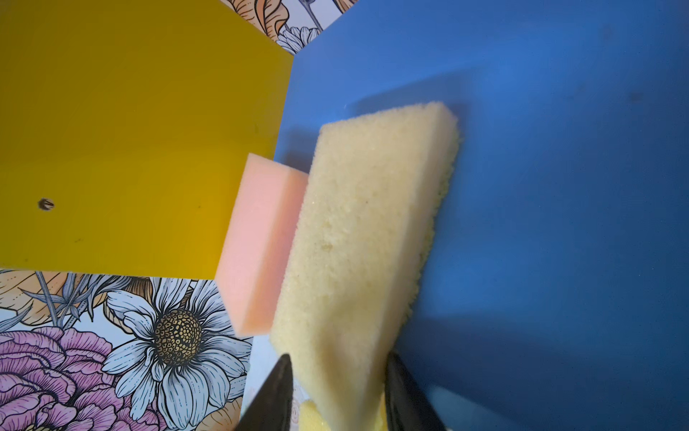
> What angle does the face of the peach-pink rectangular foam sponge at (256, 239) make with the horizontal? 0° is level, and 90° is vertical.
3 degrees.
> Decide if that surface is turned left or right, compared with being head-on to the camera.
Left.
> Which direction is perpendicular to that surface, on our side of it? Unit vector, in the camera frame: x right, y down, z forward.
(-0.70, -0.20, -0.69)
